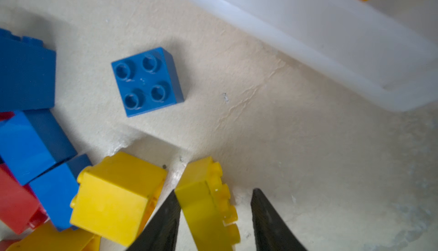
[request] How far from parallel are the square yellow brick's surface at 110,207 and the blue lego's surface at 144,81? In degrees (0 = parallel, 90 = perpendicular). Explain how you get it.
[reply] Normal (right, down, forward): x=-0.02, y=0.19, z=-0.98
Other normal: x=-0.04, y=0.20, z=-0.98
Result: 1°.
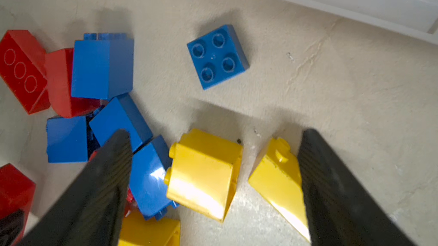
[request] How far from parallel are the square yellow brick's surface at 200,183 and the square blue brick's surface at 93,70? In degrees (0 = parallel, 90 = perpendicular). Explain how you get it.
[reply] Normal (right, down, forward): x=-0.27, y=0.28, z=-0.92
Other normal: x=-0.27, y=0.27, z=-0.93
Result: 1°.
